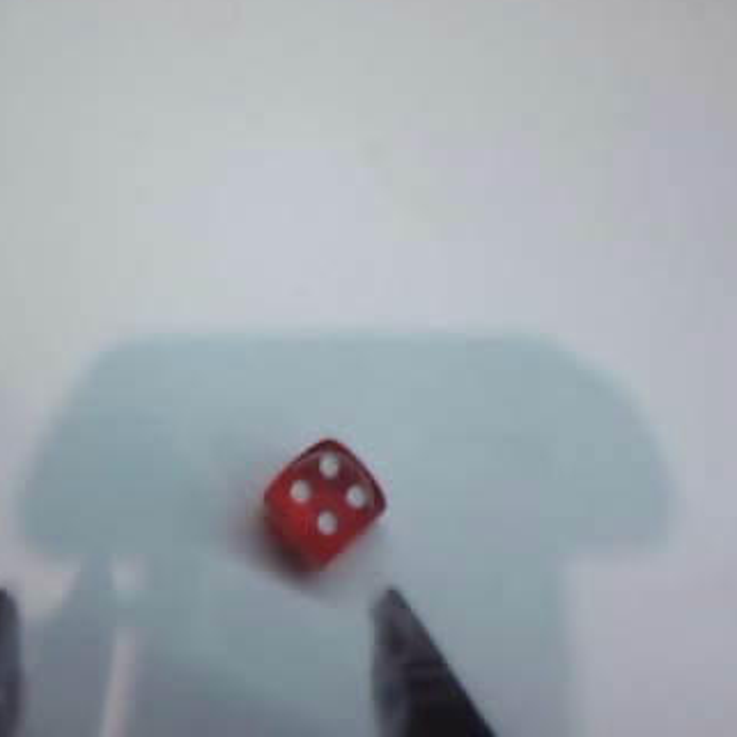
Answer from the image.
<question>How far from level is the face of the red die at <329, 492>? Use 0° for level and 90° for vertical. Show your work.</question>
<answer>Normal (right, down, forward): [0.14, -0.18, -0.97]
Up: [0.11, -0.32, -0.94]
Result: 9°.</answer>
